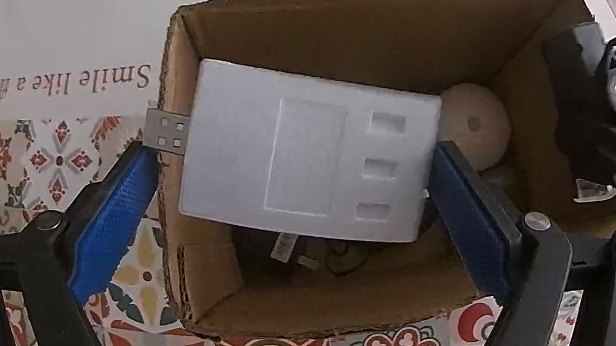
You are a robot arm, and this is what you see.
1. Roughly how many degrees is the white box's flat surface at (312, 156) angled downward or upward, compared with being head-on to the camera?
Downward by 9°.
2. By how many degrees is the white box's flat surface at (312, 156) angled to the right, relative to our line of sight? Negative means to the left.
7
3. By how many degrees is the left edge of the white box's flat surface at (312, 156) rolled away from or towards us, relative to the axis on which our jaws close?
Towards us by 3°.
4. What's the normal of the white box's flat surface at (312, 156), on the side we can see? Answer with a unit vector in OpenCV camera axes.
(0.10, 0.21, -0.97)
